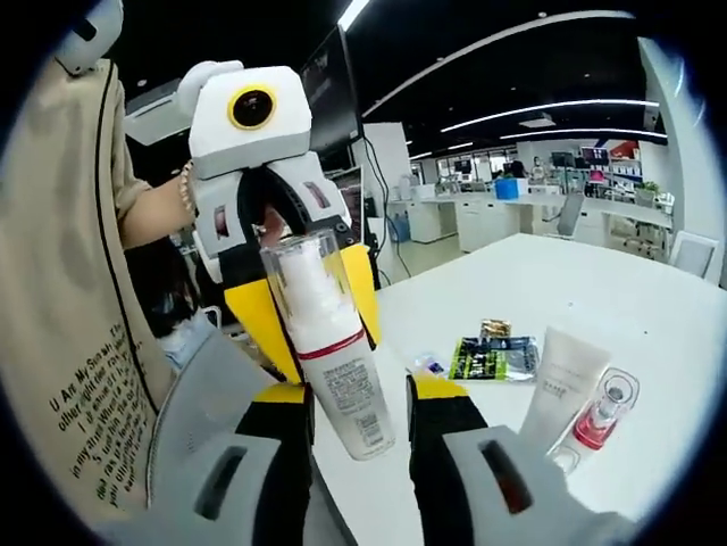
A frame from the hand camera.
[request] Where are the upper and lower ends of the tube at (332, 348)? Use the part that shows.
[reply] (297, 236) and (375, 456)
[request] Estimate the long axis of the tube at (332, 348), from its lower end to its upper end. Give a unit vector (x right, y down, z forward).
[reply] (-0.24, -0.95, -0.22)
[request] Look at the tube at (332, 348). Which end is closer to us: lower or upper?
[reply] Upper
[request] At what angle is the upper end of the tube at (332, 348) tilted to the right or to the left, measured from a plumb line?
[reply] 1° left
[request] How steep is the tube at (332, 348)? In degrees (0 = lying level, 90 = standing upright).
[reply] 83°
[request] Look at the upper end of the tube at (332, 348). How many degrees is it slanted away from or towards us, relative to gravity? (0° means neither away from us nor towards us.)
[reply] 7° away
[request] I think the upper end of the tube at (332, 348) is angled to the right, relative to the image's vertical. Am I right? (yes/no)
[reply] No
